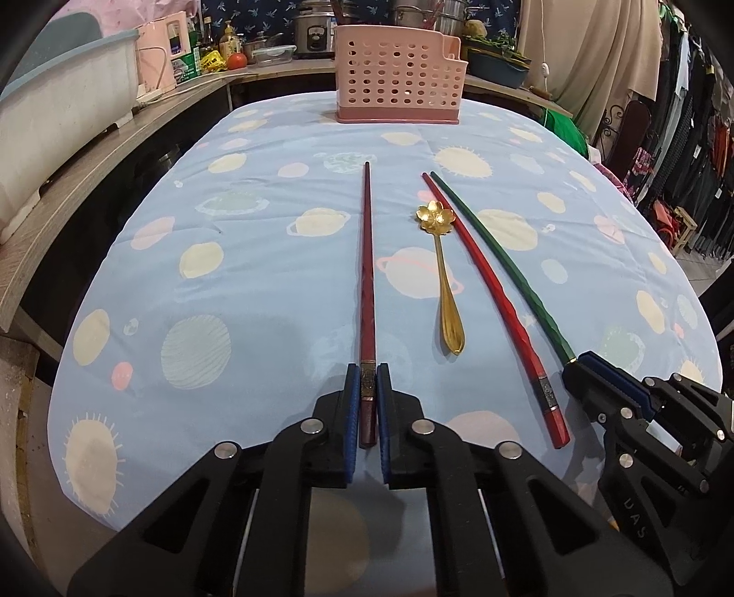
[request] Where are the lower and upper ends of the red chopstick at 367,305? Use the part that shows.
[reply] 368,447 and 366,162
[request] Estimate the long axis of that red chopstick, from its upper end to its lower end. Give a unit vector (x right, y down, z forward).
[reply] x=0.00, y=0.79, z=-0.61
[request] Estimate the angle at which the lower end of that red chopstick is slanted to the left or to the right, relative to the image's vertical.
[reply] 0°.
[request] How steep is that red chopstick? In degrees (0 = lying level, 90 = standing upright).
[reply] 1°.
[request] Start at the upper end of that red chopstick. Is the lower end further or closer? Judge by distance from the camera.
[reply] Closer.
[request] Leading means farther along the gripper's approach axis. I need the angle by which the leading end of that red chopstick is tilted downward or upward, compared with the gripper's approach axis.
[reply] Up by 37°.
